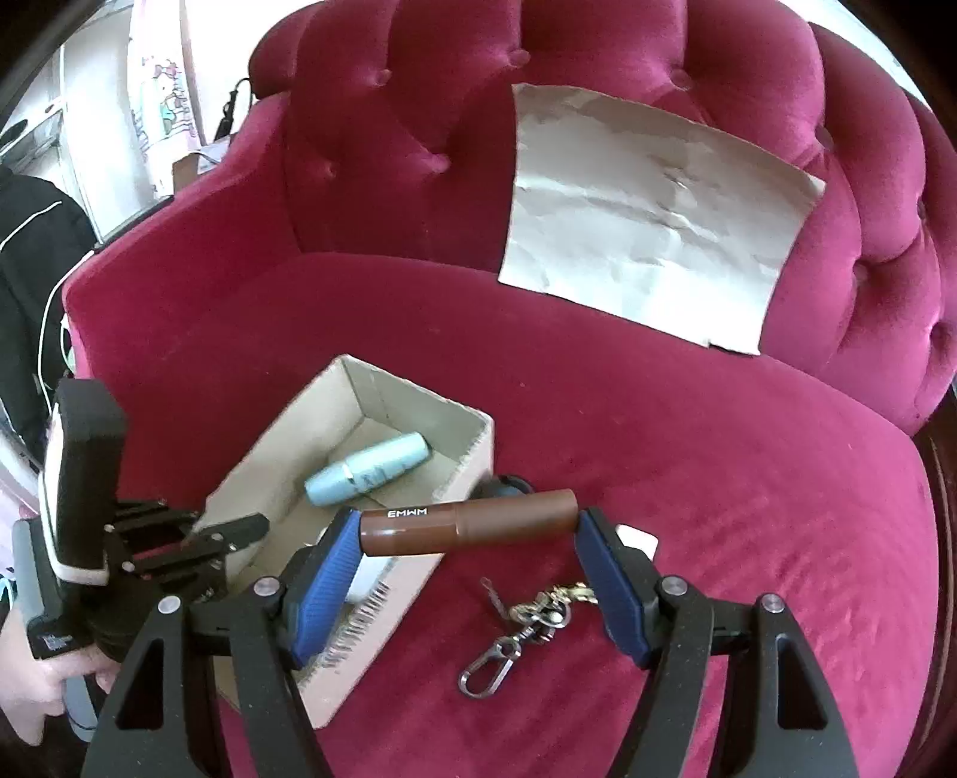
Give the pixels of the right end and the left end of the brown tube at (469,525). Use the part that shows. (578,508) and (360,535)
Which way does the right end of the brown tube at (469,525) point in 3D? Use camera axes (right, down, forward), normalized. [0.99, -0.11, 0.09]
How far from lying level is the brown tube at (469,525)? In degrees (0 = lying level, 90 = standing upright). 3°
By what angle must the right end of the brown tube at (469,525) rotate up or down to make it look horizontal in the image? Turn it 7° down
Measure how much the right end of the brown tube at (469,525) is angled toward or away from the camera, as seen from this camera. 1° away
